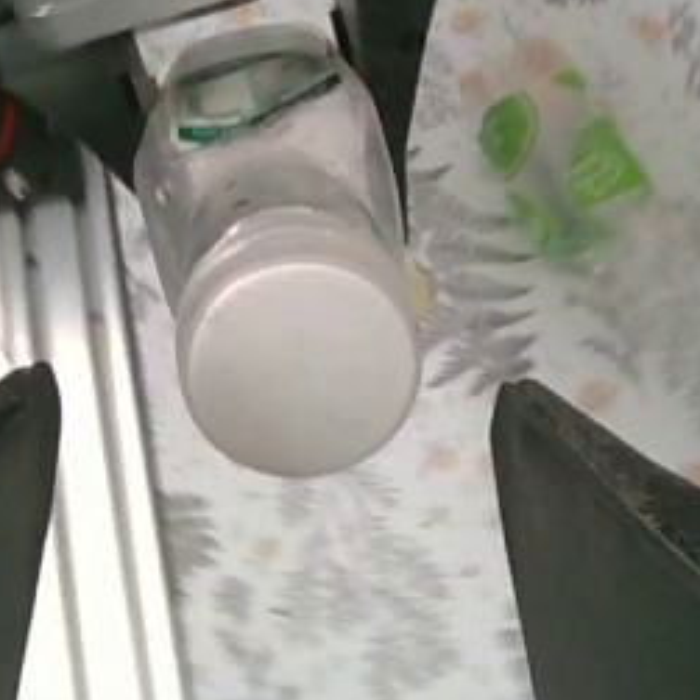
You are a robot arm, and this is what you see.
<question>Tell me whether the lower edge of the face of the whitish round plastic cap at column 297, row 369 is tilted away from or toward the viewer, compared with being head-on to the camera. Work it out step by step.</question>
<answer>Normal (right, down, forward): (0.13, 0.38, -0.91)
Result: Away.</answer>
